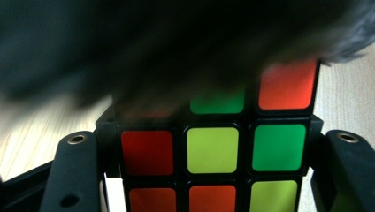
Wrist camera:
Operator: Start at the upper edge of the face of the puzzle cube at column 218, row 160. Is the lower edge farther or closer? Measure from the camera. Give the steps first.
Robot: Normal (right, down, forward): x=-0.03, y=0.17, z=-0.99
Result: farther
